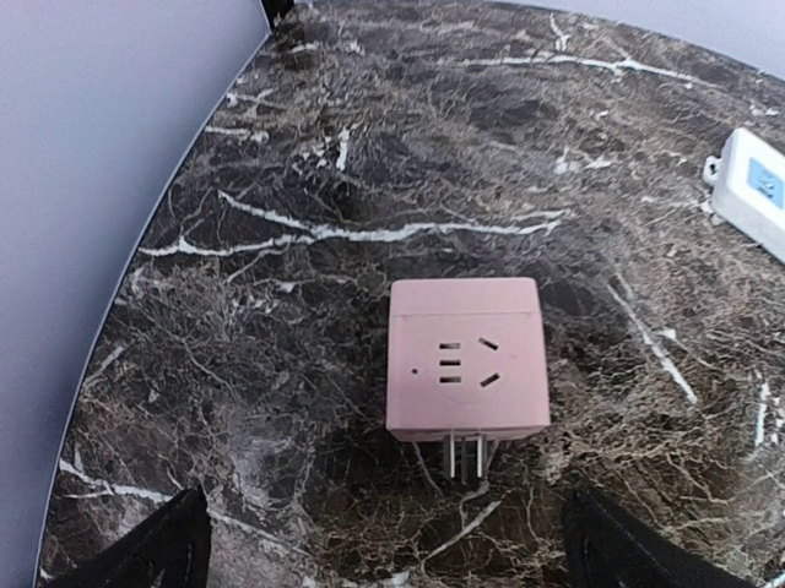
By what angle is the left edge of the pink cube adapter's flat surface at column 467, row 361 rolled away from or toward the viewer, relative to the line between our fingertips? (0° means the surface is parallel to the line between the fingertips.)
Away by 6°
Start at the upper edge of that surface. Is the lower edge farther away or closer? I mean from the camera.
Closer
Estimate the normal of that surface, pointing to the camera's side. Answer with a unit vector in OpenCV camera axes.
x=-0.10, y=-0.40, z=-0.91
